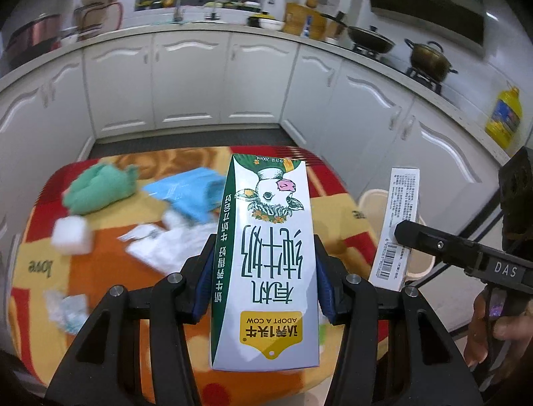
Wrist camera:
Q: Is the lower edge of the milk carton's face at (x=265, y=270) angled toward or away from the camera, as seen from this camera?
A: toward the camera
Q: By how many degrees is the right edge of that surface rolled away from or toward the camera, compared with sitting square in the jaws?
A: away from the camera by 10°
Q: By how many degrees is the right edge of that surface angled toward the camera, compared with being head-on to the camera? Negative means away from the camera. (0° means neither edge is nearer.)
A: -11
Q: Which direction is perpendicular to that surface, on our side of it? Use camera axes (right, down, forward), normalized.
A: x=0.20, y=-0.48, z=-0.86
